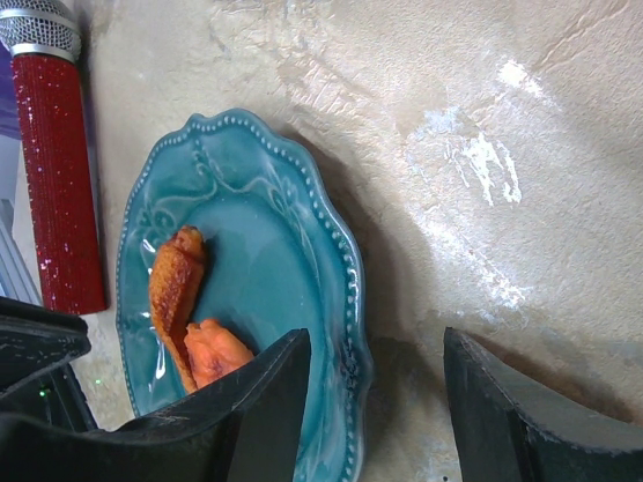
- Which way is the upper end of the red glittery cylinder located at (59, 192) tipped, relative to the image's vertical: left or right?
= Left.
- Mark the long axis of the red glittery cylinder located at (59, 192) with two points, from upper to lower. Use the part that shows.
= (37, 54) and (77, 314)
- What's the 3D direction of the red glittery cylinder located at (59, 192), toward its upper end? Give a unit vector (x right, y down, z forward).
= x=-0.10, y=-0.99, z=0.03
